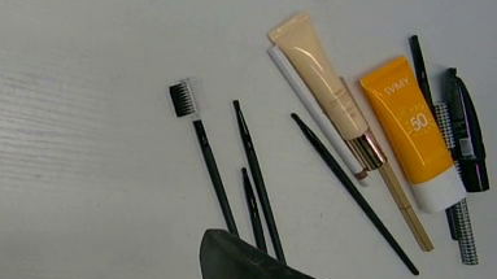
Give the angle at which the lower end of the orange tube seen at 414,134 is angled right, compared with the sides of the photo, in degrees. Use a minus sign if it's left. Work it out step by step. Ends: lower 449,208; upper 380,64
Result: 25
